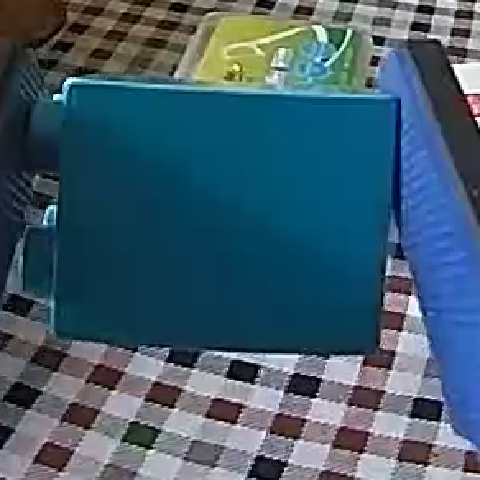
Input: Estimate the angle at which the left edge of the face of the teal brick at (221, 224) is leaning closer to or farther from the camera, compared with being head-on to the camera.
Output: 1 deg farther from the camera
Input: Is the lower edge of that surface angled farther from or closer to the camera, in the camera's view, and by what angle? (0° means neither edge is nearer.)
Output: 16 deg farther from the camera
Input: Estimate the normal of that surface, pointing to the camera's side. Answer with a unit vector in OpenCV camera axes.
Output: x=0.00, y=0.29, z=-0.96
